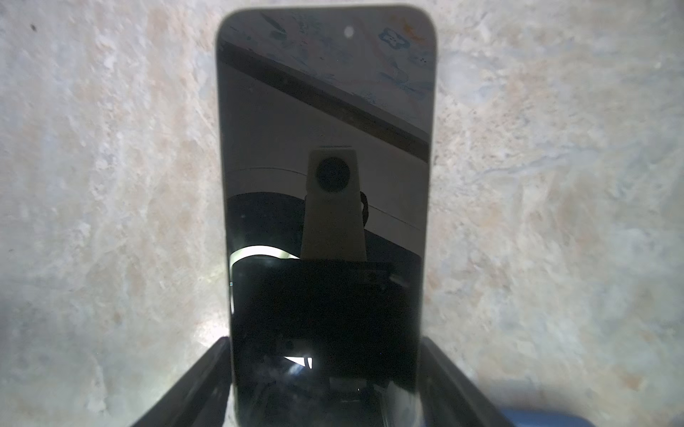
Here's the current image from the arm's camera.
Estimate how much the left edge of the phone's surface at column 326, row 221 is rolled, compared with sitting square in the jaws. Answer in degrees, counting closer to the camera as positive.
-3

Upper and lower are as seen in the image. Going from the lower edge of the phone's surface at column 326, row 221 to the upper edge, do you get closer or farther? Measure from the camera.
closer

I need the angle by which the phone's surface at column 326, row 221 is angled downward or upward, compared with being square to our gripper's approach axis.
20 degrees up

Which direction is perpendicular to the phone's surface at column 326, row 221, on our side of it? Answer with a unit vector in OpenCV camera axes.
x=0.04, y=0.12, z=-0.99

